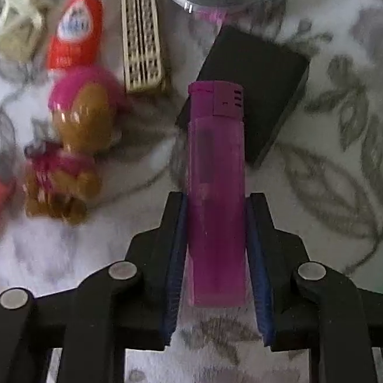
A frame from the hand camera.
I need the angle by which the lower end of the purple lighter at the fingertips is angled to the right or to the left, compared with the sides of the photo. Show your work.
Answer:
Ends: lower (217,306); upper (218,81)
Result: 0°
